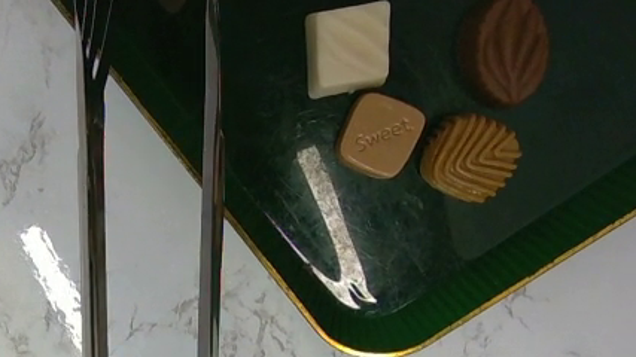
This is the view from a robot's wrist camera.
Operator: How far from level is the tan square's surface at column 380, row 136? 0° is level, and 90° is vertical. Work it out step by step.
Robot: Normal (right, down, forward): (0.08, 0.12, -0.99)
Up: (0.11, 0.11, -0.99)
Result: 2°.
